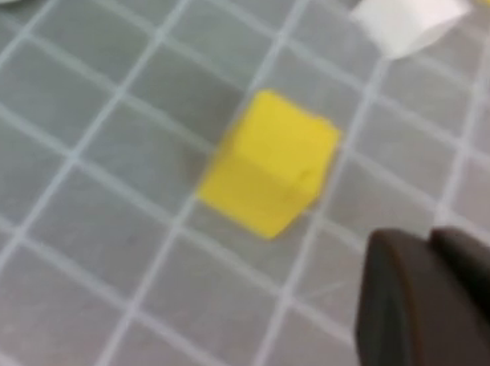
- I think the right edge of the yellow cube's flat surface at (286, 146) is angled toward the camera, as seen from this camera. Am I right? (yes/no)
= no
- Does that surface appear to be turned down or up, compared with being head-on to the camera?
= up
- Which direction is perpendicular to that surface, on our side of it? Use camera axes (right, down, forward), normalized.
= x=0.42, y=-0.42, z=-0.80
